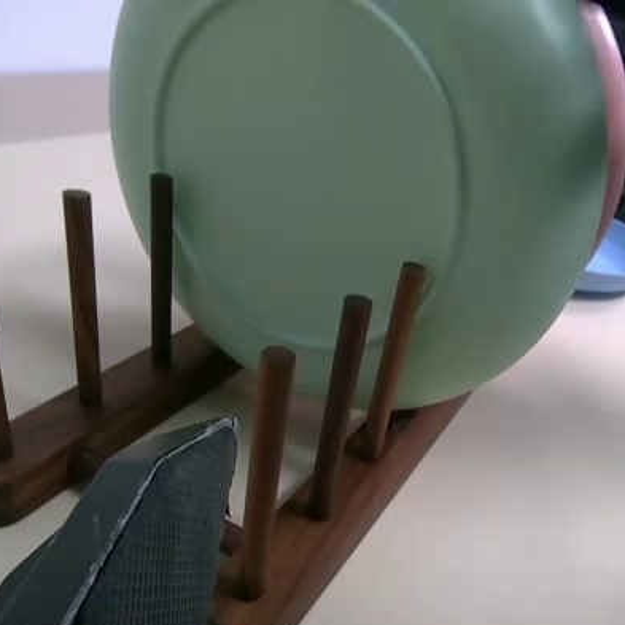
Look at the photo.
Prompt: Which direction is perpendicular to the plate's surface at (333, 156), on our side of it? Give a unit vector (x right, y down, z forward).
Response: (-0.51, 0.35, -0.78)

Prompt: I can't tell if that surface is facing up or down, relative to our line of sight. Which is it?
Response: down

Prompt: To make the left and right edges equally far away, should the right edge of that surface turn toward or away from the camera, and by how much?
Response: turn it 29° away from the camera

